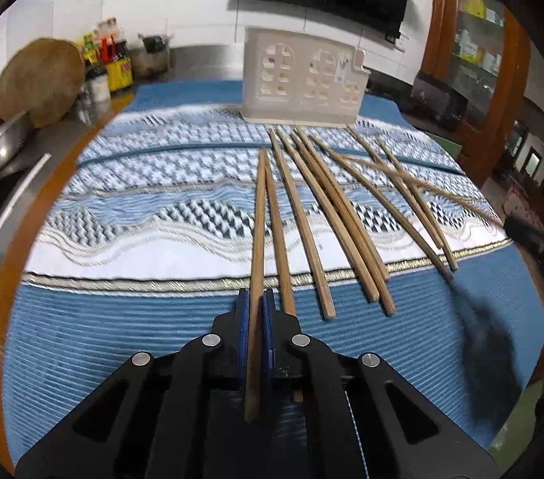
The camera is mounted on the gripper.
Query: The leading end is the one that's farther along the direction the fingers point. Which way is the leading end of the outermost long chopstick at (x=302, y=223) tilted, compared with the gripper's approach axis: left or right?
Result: Left
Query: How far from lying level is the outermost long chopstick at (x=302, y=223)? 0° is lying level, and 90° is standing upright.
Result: 0 degrees
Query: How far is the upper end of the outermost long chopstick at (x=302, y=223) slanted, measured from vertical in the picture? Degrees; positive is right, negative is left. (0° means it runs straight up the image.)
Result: -18
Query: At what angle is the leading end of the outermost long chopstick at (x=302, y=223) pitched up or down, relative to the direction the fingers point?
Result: 37 degrees up
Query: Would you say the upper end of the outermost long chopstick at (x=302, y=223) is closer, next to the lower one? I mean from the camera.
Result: No
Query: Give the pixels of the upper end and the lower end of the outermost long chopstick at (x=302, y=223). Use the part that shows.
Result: (x=268, y=130) and (x=330, y=319)
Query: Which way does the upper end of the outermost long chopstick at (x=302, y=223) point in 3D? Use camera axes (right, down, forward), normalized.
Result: [-0.16, -0.79, 0.60]
